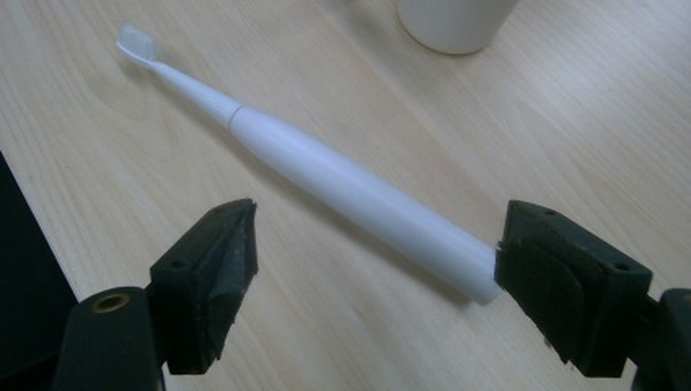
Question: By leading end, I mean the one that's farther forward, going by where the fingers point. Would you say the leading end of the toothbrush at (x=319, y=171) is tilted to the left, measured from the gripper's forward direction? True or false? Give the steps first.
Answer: Ends: left (x=114, y=40); right (x=502, y=287)
Axis, right to left (right, down, forward): x=-0.83, y=-0.53, z=0.14
Fingers: x=-0.01, y=-0.29, z=0.96
Result: true

